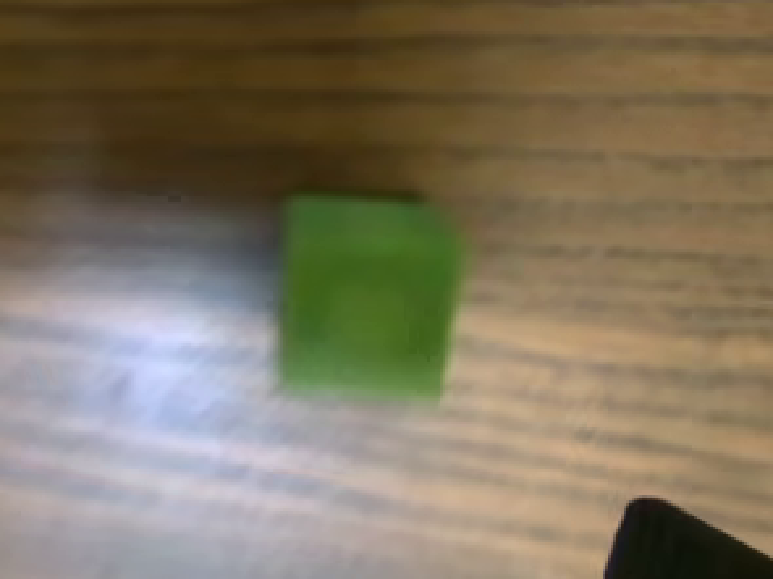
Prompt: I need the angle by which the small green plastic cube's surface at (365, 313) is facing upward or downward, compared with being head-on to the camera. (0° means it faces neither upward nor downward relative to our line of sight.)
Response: 15° down

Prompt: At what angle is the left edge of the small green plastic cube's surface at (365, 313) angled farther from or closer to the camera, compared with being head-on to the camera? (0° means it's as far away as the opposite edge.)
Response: 5° closer

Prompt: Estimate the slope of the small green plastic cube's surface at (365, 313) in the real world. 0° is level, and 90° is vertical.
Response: 3°

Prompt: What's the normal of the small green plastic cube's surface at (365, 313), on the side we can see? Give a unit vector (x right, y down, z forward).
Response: x=0.11, y=0.23, z=-0.97

